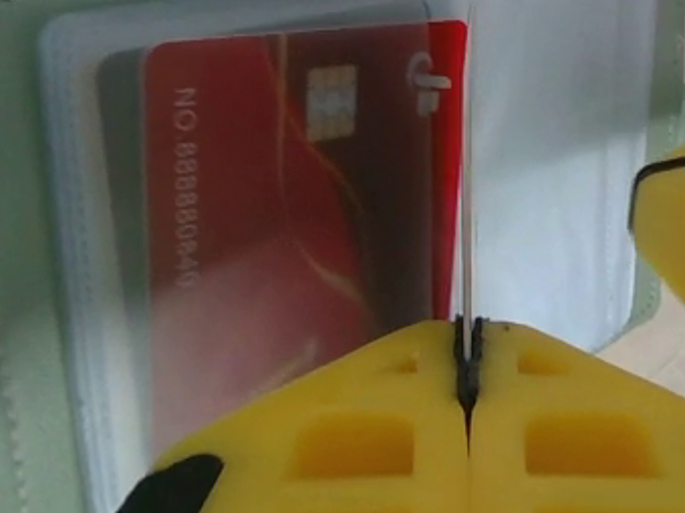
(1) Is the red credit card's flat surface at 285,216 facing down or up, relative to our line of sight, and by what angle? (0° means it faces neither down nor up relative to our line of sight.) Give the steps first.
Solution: Normal (right, down, forward): x=0.57, y=0.37, z=-0.73
Result: Down by 23 degrees
